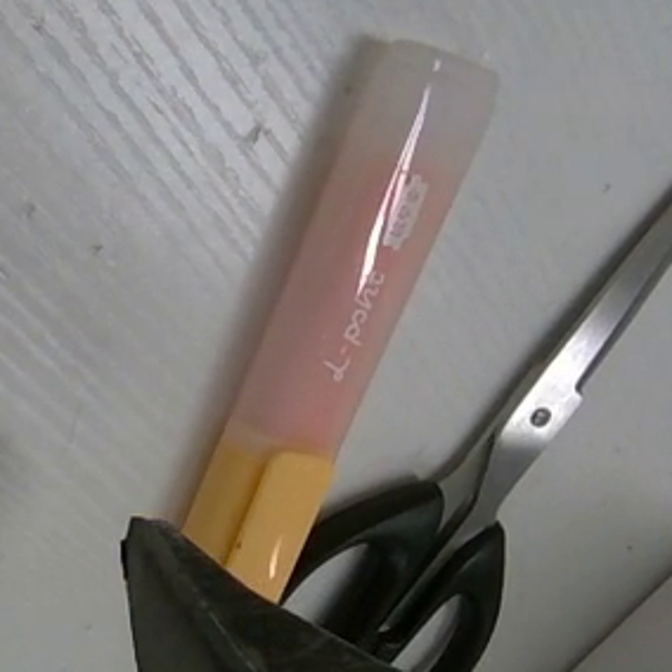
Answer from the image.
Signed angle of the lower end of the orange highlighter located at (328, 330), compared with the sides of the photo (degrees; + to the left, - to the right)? 24
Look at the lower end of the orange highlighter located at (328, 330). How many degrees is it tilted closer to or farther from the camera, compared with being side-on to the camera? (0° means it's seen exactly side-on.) Farther by 3°
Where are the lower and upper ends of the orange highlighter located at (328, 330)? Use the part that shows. (220, 578) and (449, 52)
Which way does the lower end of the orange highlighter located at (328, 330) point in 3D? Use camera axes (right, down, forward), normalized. [-0.38, 0.93, 0.05]
